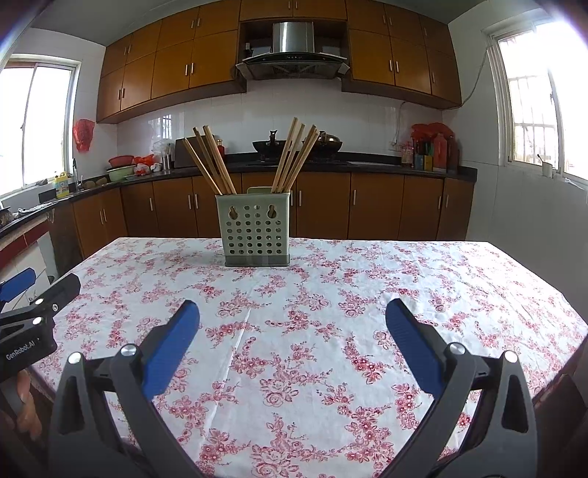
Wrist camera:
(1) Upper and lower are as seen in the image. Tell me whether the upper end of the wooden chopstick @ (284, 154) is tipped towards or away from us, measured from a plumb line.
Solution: Towards us.
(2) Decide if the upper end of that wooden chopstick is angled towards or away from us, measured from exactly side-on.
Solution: Towards us.
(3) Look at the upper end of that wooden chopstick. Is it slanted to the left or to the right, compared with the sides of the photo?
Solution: To the right.
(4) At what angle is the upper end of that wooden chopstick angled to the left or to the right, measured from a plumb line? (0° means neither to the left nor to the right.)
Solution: 17 degrees to the right.
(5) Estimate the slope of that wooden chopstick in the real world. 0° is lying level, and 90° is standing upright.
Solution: 60 degrees.
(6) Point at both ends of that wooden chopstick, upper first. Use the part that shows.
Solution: (296, 117) and (273, 192)
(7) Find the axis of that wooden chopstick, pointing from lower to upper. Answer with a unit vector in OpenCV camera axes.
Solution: x=0.28, y=-0.66, z=-0.70
